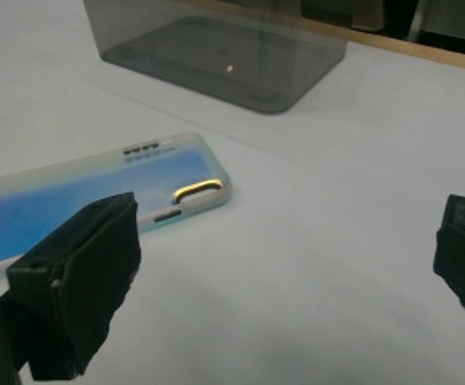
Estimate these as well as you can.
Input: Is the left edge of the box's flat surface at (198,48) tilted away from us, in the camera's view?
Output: yes
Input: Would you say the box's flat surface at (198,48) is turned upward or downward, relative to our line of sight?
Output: down
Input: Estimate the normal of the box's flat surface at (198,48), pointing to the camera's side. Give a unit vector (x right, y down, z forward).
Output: [-0.56, 0.58, -0.60]
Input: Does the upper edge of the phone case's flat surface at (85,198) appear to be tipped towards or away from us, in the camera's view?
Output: away
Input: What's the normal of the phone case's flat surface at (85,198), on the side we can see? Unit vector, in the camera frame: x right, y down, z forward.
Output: [-0.04, -0.73, -0.68]
